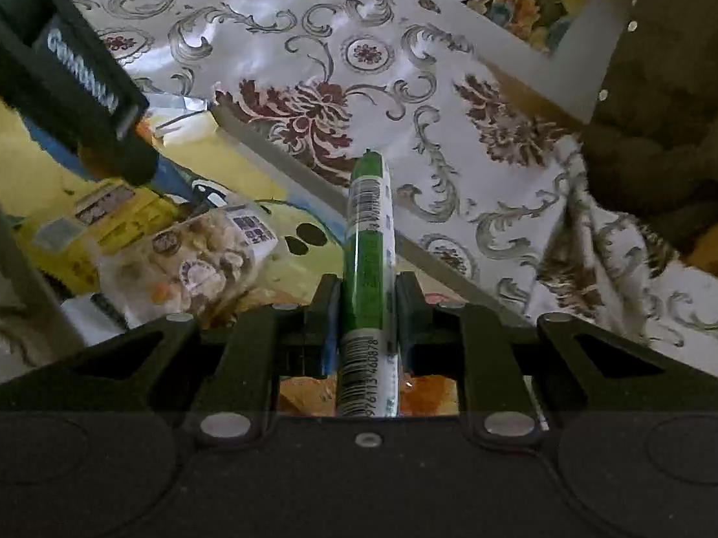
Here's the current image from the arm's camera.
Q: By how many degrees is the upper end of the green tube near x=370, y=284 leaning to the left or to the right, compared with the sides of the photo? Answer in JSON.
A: {"direction": "right", "degrees": 1}
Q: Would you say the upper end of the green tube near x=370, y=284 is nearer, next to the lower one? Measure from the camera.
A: No.
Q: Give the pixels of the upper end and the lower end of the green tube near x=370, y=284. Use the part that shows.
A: x=372, y=151 and x=367, y=416
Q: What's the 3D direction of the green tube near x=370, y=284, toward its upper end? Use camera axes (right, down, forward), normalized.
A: x=0.03, y=-0.72, z=0.70
